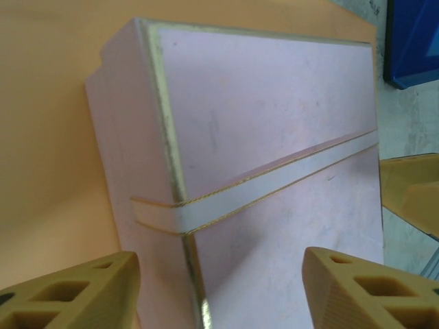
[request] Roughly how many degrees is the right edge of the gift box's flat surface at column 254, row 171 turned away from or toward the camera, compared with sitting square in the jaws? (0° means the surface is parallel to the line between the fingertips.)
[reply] Away by 39 degrees
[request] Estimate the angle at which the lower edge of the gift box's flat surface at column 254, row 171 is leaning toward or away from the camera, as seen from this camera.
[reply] Away by 4 degrees
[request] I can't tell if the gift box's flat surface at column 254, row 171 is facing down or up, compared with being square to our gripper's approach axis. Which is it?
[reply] Up
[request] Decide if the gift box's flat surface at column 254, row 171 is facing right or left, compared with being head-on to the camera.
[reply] Right
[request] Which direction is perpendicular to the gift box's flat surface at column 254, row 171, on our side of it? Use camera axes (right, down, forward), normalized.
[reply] x=0.64, y=0.03, z=-0.77
